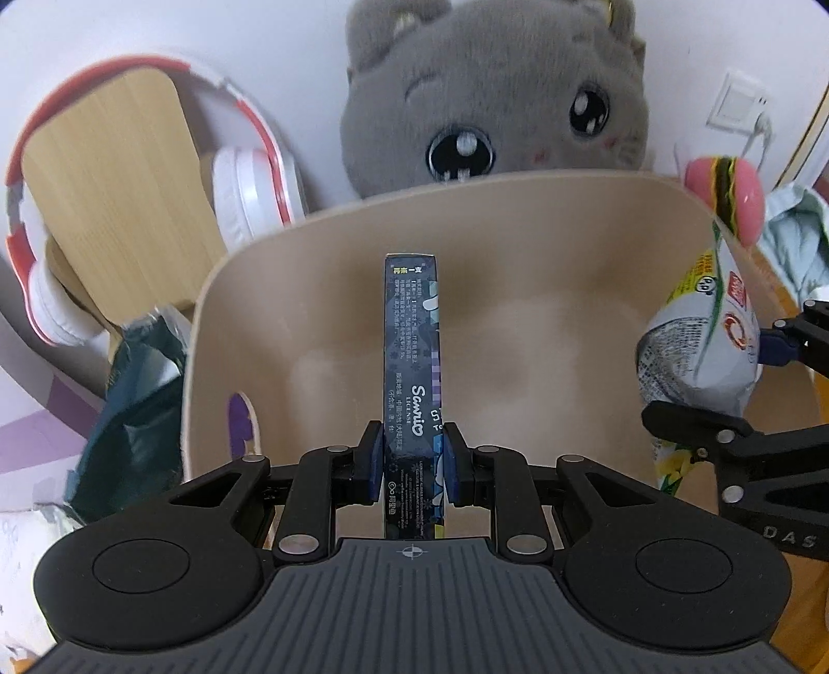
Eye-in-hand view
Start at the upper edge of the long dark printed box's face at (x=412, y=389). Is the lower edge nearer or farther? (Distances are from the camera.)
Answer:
Nearer
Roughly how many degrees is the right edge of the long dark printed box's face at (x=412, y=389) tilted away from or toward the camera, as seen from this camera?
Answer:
Away by 1 deg
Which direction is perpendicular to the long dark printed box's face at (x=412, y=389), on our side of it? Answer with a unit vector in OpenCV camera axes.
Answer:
(0.02, -0.34, -0.94)
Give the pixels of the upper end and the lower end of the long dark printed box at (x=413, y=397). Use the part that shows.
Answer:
(x=411, y=254) and (x=415, y=539)
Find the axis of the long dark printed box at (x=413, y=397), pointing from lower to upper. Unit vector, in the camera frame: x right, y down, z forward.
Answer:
(-0.02, -0.94, 0.35)
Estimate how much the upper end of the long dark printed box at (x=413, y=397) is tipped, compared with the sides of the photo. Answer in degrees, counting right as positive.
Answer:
-1
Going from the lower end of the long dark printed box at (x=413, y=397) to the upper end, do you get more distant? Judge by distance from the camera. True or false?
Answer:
True
